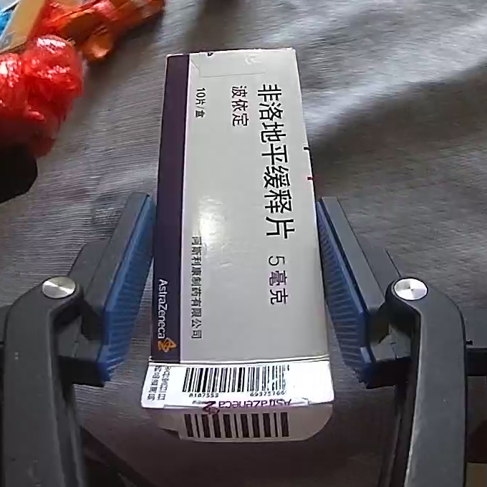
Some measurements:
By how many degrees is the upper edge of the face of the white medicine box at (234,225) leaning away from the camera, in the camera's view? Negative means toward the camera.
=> 20
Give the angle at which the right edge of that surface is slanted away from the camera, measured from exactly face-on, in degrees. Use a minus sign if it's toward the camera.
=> -6
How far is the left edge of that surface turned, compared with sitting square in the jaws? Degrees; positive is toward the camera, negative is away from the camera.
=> -6
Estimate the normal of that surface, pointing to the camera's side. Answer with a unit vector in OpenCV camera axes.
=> (-0.08, -0.31, -0.95)
